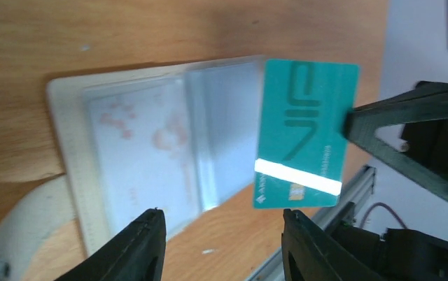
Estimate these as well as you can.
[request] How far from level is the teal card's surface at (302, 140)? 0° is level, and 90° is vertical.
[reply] 41°.
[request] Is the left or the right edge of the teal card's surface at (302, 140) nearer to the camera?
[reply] Left.
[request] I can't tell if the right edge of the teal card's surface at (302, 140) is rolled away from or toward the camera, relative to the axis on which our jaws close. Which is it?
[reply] Away.
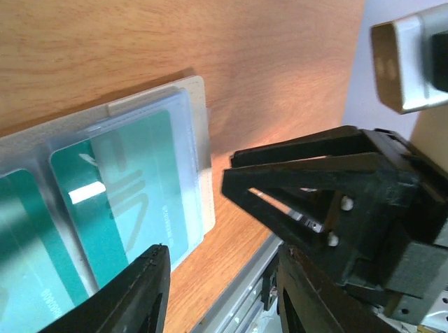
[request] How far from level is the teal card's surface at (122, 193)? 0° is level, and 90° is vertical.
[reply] 3°.
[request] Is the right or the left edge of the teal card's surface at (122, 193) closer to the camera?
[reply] Left.
